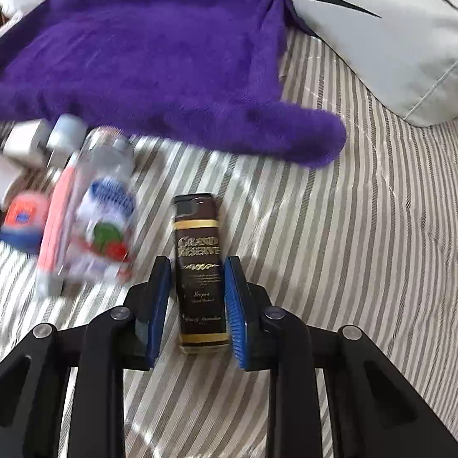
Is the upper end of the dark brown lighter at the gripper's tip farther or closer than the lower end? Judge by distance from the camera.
Farther.
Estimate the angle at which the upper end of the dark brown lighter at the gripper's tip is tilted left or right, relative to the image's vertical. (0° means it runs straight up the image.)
Left by 4 degrees.
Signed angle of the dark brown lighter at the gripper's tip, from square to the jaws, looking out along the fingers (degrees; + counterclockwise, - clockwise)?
5
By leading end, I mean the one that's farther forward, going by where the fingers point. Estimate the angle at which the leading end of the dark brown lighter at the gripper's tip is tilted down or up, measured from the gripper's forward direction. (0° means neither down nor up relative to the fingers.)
Up by 51 degrees.
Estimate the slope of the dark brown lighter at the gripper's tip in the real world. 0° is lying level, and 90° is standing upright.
0 degrees.
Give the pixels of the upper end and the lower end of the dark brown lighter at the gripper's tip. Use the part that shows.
(195, 194) and (205, 352)
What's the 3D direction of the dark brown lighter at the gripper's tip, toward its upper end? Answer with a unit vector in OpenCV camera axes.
[-0.10, -0.95, 0.29]
